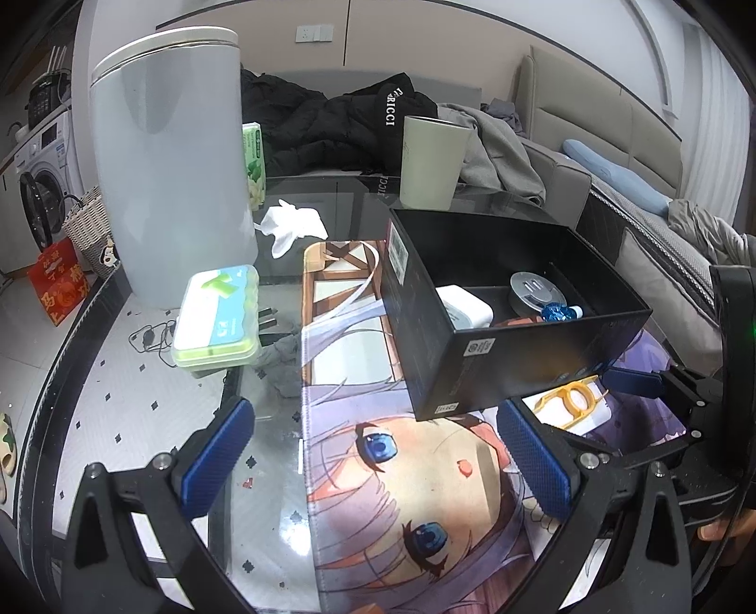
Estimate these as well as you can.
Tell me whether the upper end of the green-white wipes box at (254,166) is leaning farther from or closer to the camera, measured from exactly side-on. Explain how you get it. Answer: Ends: upper (252,122); lower (259,209)
Axis, lower to upper (right, down, forward): (0.10, -0.71, -0.69)
Result: Closer to the camera
